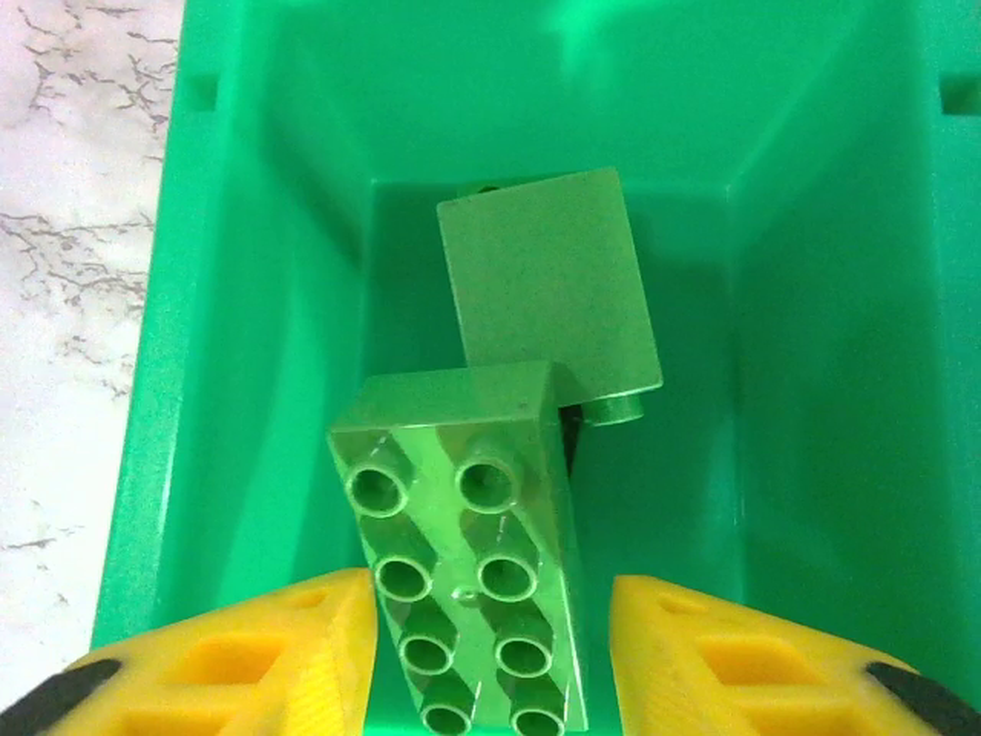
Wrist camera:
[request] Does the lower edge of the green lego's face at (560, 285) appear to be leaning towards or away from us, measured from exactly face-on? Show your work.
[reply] Normal (right, down, forward): [-0.07, -0.15, -0.99]
Result: towards us
